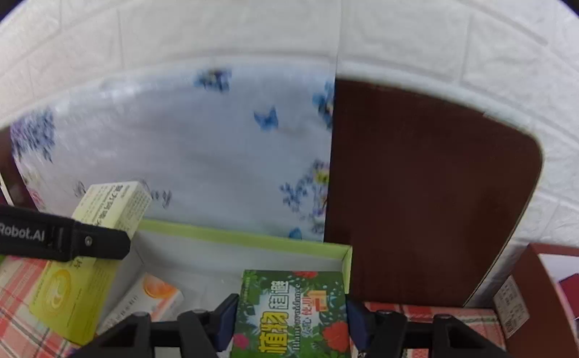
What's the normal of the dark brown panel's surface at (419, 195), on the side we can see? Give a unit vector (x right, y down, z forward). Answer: (-0.15, 0.45, -0.88)
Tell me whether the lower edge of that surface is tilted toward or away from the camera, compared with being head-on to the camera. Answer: Away.
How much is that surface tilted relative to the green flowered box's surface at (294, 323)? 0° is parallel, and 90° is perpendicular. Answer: 81 degrees.
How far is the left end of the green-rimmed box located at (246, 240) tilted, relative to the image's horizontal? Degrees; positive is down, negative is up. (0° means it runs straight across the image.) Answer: -8
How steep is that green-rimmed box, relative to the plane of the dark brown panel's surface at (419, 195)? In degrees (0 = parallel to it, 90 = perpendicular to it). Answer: 2 degrees.
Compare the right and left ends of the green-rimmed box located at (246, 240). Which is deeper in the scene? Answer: Left.
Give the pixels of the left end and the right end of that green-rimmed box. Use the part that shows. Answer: (139, 224) and (354, 254)
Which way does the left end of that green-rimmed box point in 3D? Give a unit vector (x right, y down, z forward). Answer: (-0.98, -0.10, 0.15)
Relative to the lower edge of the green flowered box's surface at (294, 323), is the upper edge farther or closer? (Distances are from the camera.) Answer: Farther.
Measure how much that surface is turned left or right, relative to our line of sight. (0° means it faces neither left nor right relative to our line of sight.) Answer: Right by 1 degree.
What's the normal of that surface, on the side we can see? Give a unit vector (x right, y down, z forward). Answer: (0.00, -0.81, -0.59)
